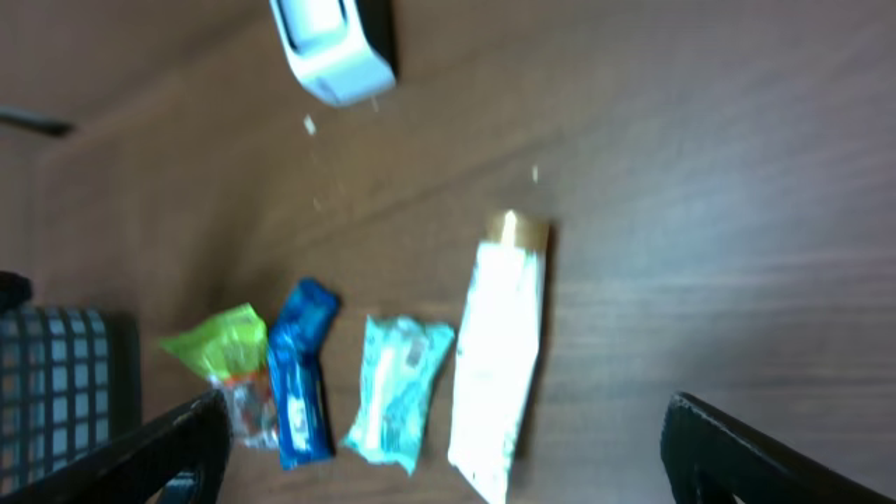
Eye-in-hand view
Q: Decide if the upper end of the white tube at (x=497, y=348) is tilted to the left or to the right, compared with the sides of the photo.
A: Right.
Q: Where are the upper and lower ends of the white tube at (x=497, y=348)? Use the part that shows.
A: (x=517, y=212) and (x=475, y=499)
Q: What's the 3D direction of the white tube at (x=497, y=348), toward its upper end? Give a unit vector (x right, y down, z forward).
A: [0.13, -0.99, -0.05]
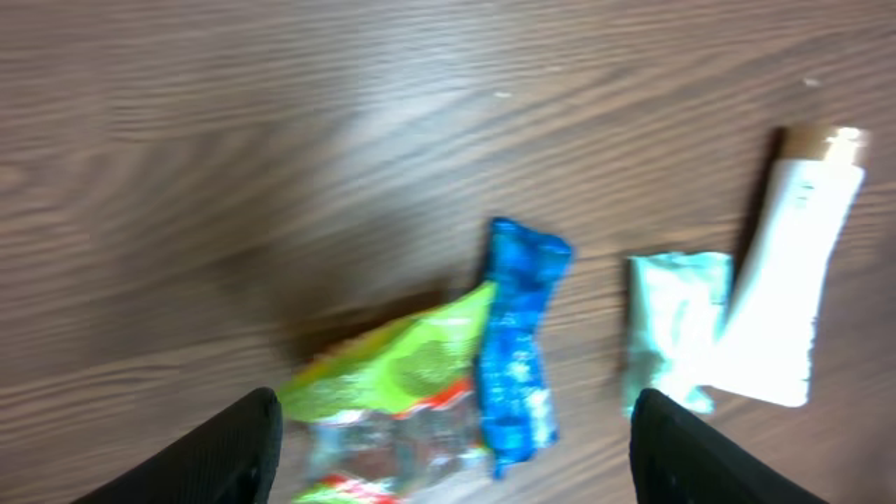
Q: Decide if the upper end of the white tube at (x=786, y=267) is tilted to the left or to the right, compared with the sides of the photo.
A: Right.
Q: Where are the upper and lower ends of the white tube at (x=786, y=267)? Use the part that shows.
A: (x=831, y=126) and (x=744, y=397)
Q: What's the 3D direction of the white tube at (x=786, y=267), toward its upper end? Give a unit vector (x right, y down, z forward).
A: [0.14, -0.96, -0.22]
